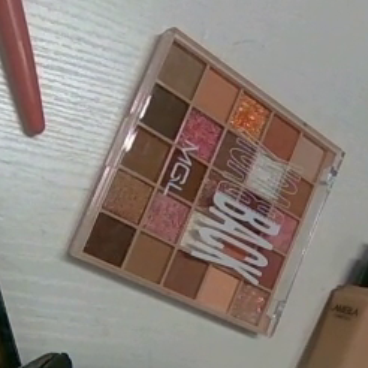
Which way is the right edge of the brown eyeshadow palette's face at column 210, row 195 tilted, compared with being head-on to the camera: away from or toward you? Away
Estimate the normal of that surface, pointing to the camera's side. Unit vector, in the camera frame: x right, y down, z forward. (0.46, -0.02, -0.89)
